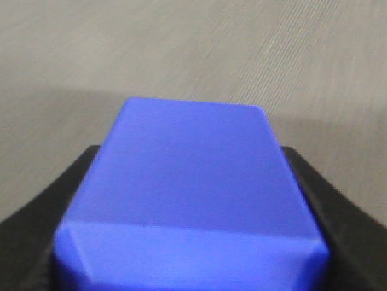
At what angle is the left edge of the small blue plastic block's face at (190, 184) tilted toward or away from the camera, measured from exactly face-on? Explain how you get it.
Normal (right, down, forward): x=0.06, y=-0.87, z=-0.48
Result: 6° toward
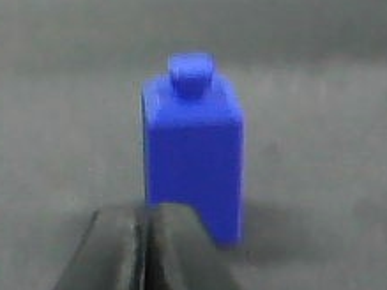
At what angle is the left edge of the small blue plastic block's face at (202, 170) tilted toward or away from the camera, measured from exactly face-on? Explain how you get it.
Normal (right, down, forward): x=0.10, y=0.49, z=-0.86
Result: 7° toward
